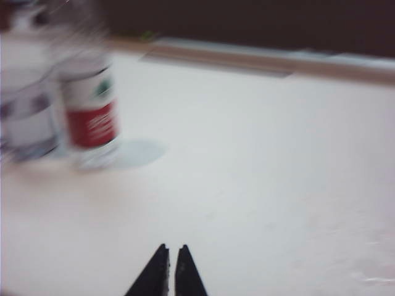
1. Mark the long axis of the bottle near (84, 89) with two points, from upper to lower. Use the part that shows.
(69, 0) and (98, 167)
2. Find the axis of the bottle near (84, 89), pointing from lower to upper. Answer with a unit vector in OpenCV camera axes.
(0.05, -0.84, -0.54)
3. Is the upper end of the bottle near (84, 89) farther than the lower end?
Nope
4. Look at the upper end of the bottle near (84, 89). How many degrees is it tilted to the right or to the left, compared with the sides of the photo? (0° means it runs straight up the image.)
Left by 10°
